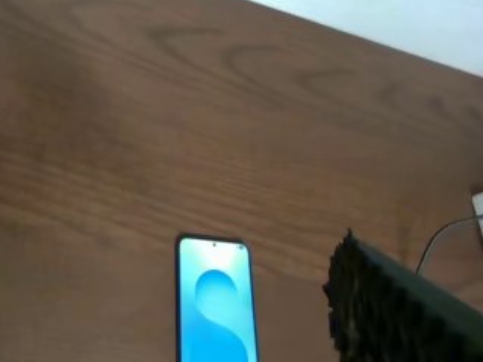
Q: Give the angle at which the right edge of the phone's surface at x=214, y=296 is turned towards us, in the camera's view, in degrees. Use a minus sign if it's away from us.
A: -27
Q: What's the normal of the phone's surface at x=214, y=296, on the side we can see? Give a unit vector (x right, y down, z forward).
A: (0.49, -0.30, -0.82)
